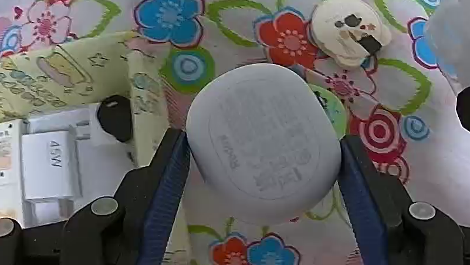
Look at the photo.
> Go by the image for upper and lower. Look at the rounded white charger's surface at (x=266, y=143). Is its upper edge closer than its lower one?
No.
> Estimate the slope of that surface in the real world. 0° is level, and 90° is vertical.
7 deg.
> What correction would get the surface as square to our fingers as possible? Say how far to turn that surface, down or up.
Turn it down by 40 deg.
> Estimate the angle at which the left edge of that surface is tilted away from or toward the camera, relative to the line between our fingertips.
Away by 1 deg.
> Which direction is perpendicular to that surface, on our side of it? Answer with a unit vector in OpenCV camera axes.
[-0.08, -0.18, -0.98]
